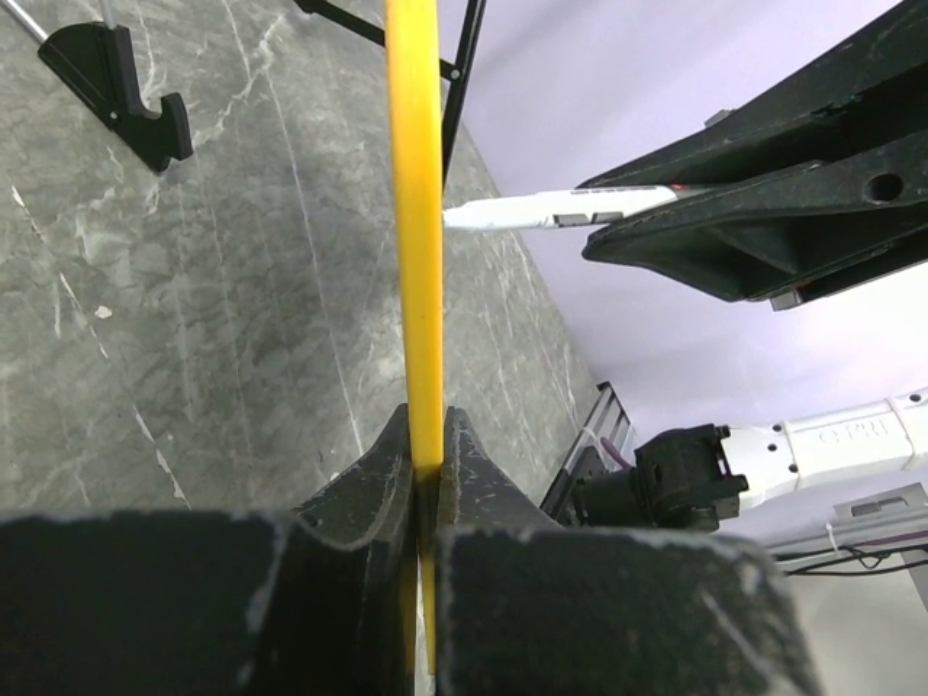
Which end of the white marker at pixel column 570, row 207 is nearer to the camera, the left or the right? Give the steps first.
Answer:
Ends: right column 708, row 192; left column 443, row 222
Axis, left to right (right, down, forward): x=0.91, y=-0.19, z=0.37
Result: The left end.
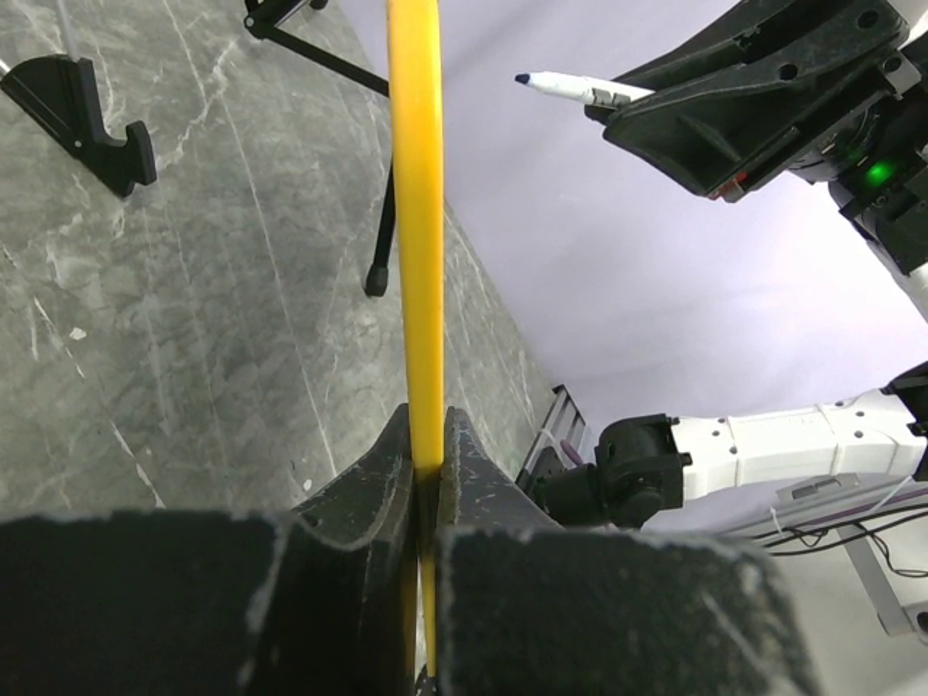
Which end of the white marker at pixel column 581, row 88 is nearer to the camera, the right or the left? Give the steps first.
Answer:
Ends: right column 649, row 100; left column 515, row 77
Axis, left to right (right, down, forward): x=0.83, y=-0.13, z=0.54
Result: The left end.
